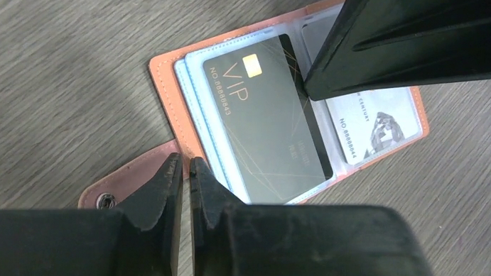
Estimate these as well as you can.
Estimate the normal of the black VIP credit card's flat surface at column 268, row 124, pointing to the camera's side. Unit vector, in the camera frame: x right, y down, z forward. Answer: (0.42, 0.03, -0.90)
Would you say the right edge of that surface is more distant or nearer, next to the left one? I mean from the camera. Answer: More distant.
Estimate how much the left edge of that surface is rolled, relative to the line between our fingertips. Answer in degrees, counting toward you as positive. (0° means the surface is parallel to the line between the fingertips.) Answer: 15
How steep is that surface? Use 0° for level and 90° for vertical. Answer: 2°.
